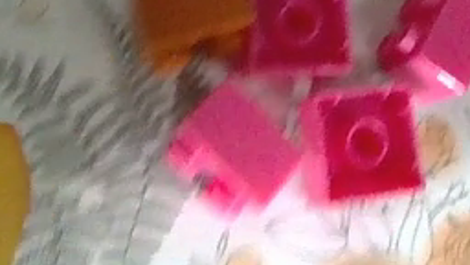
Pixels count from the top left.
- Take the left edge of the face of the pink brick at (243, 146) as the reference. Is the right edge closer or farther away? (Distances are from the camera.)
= farther away
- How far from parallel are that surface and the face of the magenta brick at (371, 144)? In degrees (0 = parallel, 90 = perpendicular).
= 2°
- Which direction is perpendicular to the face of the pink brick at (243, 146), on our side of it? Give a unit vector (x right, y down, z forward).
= (0.19, -0.06, -0.98)
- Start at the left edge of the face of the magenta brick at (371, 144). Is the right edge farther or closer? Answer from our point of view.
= farther
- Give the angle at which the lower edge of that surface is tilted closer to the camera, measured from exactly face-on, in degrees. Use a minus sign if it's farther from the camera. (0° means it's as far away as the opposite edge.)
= 5
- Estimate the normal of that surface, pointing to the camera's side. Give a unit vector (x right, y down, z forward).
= (0.17, -0.09, -0.98)
